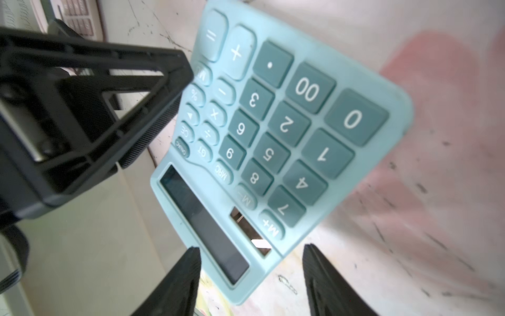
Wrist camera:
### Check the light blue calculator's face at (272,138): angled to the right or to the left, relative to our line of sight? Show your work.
Normal (right, down, forward): (-0.57, 0.20, -0.80)
Result: left

